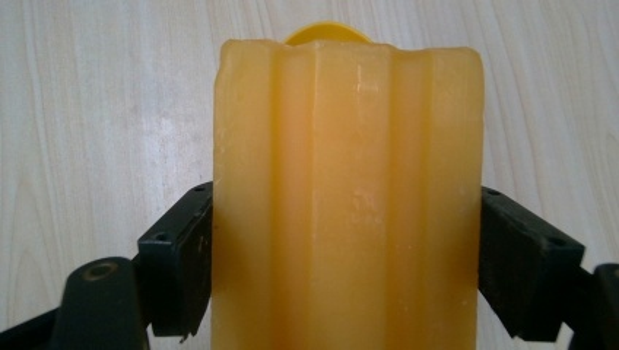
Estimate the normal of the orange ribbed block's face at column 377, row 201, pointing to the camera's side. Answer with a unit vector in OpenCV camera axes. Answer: [0.07, -0.01, -1.00]
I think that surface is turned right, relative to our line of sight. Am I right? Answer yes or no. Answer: Yes
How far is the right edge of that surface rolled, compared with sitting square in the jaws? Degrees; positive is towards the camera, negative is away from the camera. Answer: -4
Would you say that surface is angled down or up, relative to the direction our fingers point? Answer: Up
